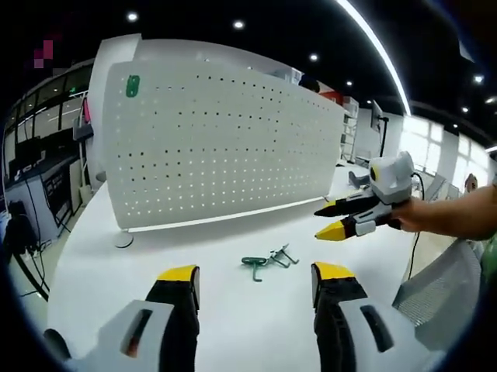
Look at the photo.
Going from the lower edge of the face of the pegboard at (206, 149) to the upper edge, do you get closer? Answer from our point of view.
yes

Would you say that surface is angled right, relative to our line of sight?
yes

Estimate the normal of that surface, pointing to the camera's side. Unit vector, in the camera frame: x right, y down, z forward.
(0.47, 0.35, -0.81)

